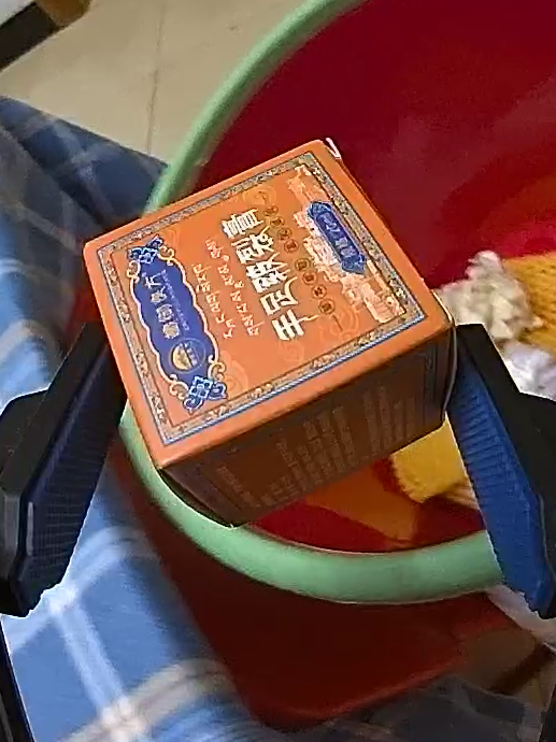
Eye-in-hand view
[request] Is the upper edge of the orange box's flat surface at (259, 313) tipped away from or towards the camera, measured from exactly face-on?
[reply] away from the camera
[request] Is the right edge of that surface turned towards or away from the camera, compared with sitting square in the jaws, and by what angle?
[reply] towards the camera by 10°
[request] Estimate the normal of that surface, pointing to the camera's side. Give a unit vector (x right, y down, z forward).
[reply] x=-0.18, y=-0.38, z=-0.91
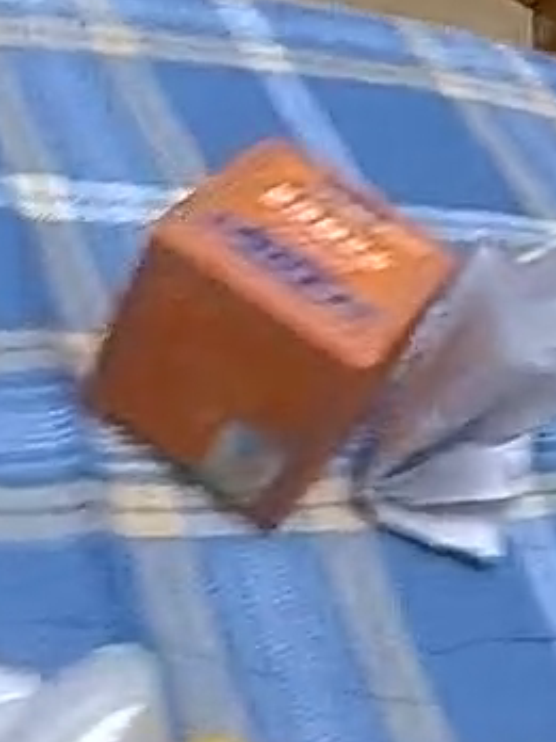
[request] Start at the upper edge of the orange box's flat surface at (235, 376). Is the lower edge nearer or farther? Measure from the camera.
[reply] farther
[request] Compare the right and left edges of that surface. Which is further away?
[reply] the left edge
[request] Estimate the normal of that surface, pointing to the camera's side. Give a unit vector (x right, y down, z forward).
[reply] x=-0.39, y=0.46, z=-0.80
